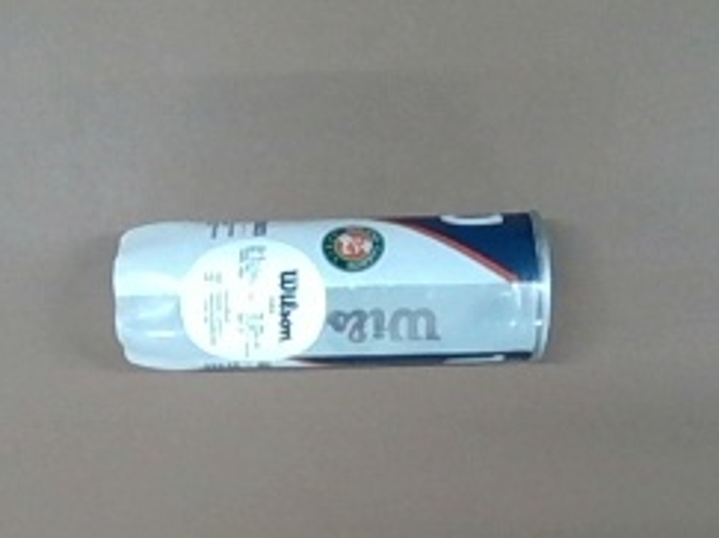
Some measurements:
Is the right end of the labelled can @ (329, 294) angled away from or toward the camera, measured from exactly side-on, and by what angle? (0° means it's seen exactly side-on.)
1 deg away
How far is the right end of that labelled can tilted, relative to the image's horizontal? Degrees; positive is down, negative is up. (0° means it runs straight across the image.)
-1
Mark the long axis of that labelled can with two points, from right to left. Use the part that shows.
(549, 291) and (114, 297)
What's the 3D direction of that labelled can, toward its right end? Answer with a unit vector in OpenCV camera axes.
(1.00, -0.01, 0.04)
